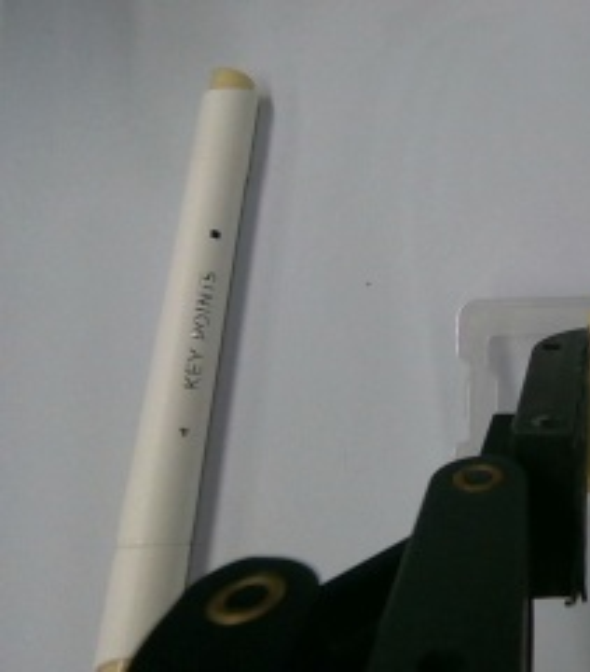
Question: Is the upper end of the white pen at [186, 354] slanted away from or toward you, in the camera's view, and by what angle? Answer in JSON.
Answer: {"direction": "away", "degrees": 15}

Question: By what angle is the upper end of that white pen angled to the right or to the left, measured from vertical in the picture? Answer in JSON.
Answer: {"direction": "right", "degrees": 10}

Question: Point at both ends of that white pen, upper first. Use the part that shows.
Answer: [235, 72] and [131, 667]

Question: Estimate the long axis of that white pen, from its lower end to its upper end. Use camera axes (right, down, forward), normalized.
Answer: x=0.10, y=-0.96, z=0.27

